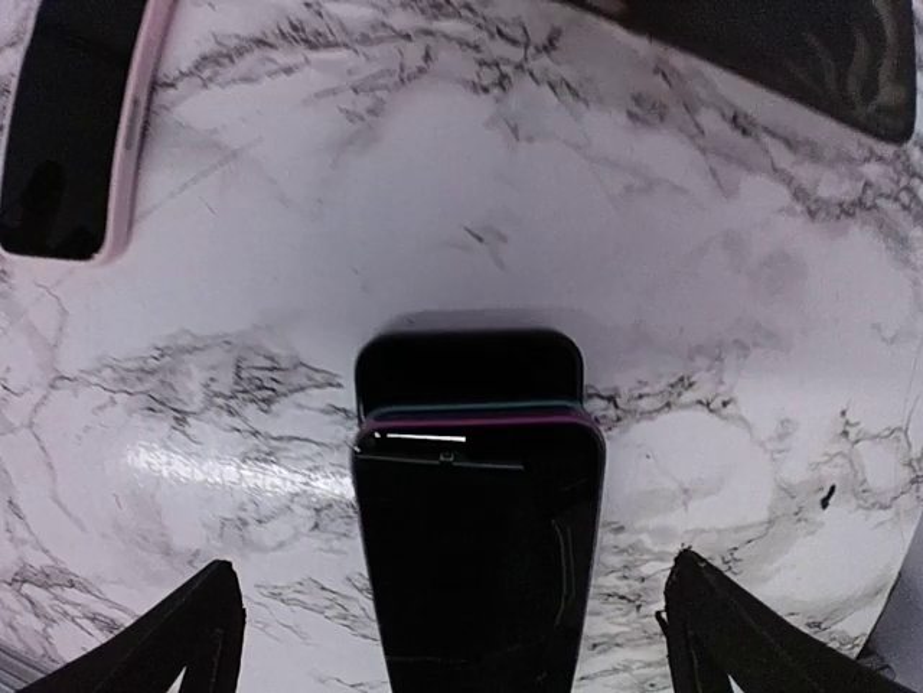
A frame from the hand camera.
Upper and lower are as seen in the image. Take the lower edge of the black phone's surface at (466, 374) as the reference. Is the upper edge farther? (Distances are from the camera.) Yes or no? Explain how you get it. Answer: Normal (right, down, forward): x=-0.01, y=0.15, z=-0.99
Result: No.
